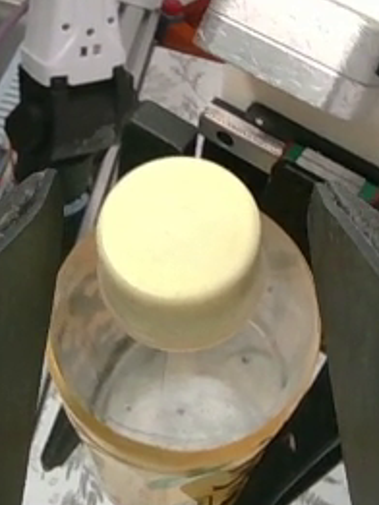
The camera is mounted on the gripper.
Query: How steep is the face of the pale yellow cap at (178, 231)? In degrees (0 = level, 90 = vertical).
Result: 18°
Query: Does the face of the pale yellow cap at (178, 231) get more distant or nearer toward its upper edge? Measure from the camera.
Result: more distant
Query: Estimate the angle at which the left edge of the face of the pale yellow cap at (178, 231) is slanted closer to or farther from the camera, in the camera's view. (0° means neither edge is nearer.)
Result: 0°
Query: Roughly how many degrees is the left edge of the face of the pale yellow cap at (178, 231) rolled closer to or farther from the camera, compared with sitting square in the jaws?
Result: 0°
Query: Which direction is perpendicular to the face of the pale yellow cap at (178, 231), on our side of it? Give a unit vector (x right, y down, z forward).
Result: x=0.00, y=-0.42, z=-0.91
